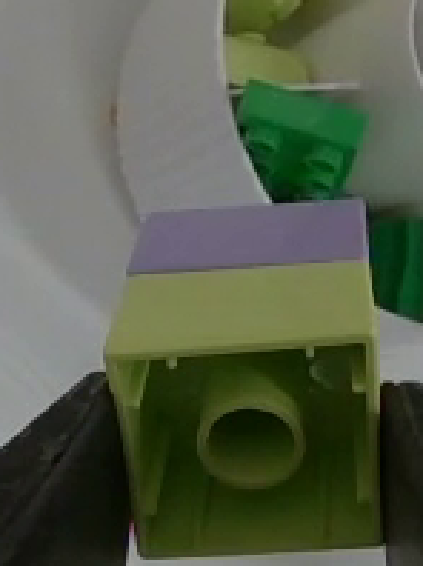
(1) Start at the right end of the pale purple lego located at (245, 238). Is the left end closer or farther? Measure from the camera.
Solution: Farther.
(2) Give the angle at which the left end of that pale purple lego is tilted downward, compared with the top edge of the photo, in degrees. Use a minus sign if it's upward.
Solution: 4
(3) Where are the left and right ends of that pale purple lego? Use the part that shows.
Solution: (124, 245) and (366, 230)
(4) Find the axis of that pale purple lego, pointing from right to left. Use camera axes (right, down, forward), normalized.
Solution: x=-0.98, y=0.06, z=0.19
